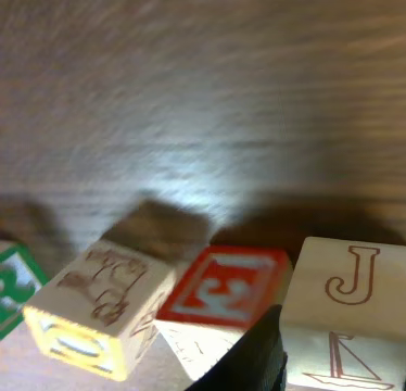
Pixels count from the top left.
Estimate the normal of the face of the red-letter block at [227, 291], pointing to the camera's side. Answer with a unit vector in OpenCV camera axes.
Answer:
x=-0.30, y=-0.78, z=-0.54
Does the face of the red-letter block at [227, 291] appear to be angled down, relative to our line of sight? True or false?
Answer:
False
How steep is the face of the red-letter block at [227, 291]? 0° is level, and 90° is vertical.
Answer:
86°
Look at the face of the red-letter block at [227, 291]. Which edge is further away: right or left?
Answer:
Left
